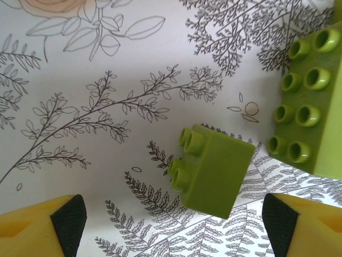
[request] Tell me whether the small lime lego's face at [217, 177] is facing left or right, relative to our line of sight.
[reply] Right
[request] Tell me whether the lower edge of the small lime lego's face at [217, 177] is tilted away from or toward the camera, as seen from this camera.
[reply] Away from the camera
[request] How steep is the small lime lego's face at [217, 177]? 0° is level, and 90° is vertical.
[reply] 2 degrees
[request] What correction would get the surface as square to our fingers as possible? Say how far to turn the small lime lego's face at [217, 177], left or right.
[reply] Turn it 5 degrees left
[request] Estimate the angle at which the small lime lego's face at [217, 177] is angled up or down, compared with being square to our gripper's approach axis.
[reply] 19 degrees up
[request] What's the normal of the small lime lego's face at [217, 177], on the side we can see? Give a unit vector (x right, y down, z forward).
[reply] (0.08, 0.12, -0.99)
